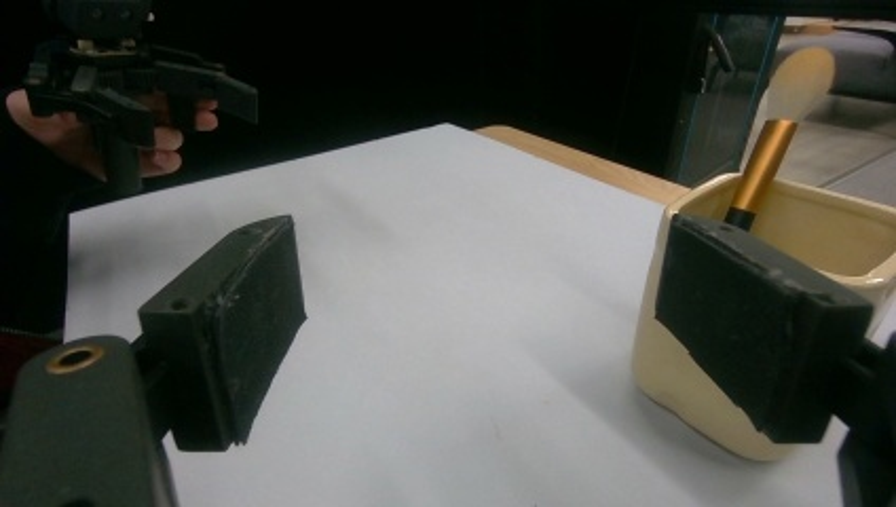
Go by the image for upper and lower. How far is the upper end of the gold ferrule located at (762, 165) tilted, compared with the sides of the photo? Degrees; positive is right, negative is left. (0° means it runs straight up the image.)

25

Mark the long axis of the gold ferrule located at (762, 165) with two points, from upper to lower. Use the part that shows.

(784, 119) and (741, 208)

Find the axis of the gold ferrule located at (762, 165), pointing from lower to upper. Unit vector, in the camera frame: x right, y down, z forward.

[0.32, -0.92, -0.21]

